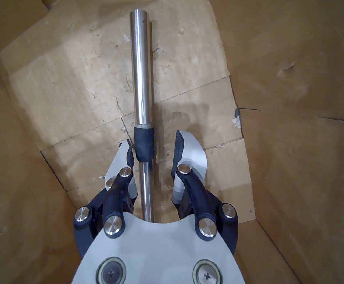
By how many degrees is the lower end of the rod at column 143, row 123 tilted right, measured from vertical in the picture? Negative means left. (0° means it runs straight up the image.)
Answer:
2
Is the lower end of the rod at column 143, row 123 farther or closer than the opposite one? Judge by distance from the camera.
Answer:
farther
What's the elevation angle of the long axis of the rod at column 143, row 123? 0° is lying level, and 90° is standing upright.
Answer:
4°
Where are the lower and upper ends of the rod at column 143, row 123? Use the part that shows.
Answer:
column 146, row 222 and column 139, row 9
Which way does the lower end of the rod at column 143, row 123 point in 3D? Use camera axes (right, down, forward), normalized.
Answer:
(-0.01, 0.97, 0.26)
